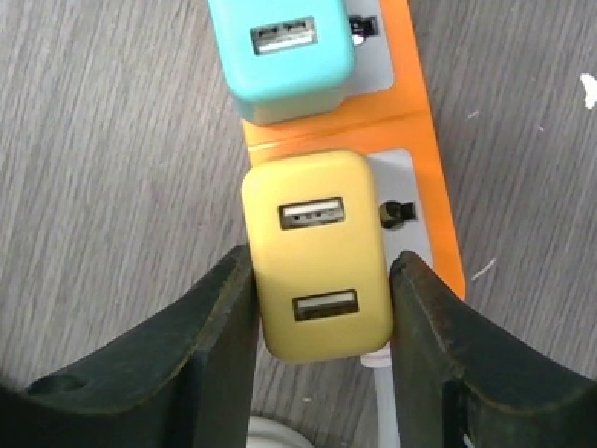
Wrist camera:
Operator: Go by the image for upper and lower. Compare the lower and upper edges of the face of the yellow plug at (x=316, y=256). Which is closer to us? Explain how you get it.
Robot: Normal (right, down, forward): (-0.03, 0.12, -0.99)
Result: Upper.
